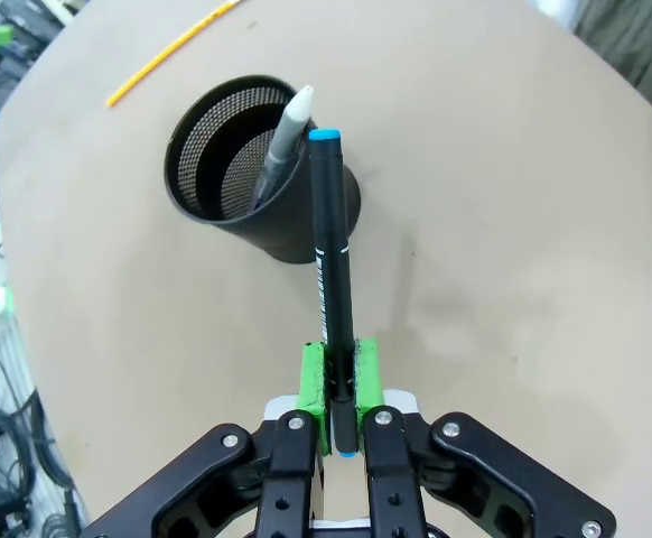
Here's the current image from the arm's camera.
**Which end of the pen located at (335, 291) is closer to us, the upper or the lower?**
Upper.

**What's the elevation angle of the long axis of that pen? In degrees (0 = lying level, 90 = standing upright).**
31 degrees.

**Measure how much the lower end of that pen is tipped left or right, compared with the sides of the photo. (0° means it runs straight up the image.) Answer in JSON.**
{"direction": "right", "degrees": 3}

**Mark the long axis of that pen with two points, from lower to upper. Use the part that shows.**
(344, 454) and (326, 128)

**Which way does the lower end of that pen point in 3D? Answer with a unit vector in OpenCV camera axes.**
x=0.06, y=0.93, z=0.36

